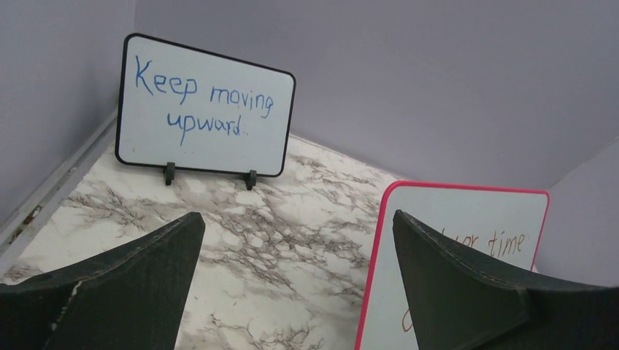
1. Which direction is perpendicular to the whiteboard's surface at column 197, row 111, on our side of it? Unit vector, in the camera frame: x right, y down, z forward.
[0.45, 0.18, -0.87]
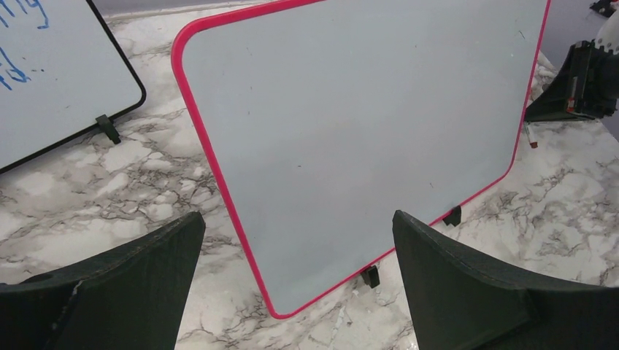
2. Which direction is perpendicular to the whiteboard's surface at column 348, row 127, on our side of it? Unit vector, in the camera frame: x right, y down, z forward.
[0.52, 0.40, -0.76]
